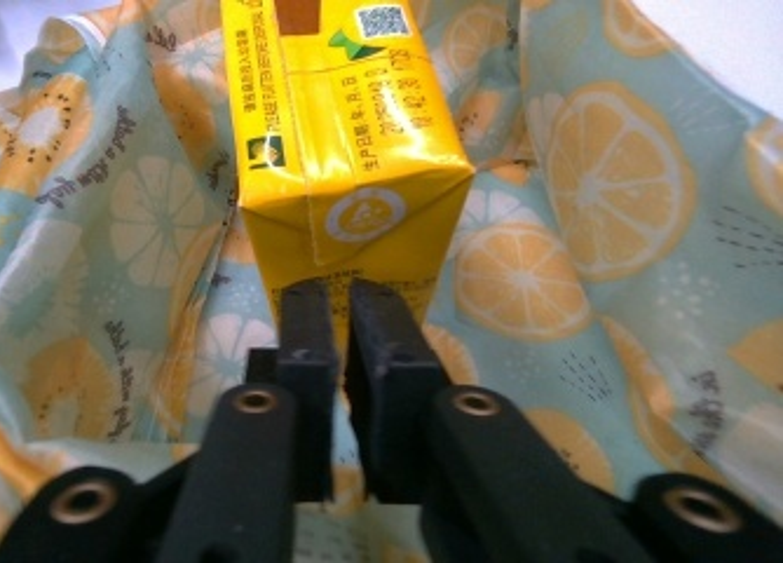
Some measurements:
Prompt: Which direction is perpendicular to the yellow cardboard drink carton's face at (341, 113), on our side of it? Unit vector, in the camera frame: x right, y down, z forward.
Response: x=0.08, y=-0.43, z=-0.90

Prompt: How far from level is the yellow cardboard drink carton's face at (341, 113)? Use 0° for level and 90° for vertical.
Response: 4 degrees

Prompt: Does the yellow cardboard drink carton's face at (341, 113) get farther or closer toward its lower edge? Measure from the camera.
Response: closer

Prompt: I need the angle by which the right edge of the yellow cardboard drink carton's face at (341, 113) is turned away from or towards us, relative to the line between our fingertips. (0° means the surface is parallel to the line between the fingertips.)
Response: towards by 7 degrees

